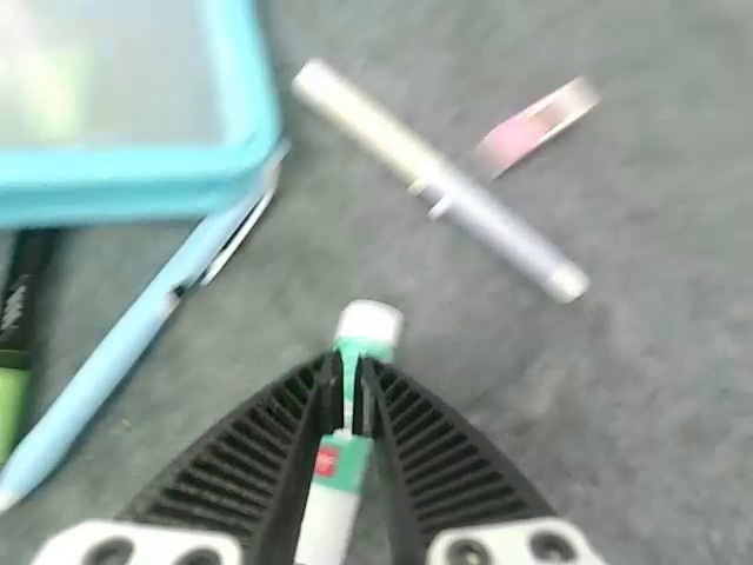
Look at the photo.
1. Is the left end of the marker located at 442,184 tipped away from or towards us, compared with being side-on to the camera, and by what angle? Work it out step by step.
Ends: left 301,70; right 581,294
Axis, right to left (right, down, forward): (-0.78, -0.62, 0.00)
Result: 1° away
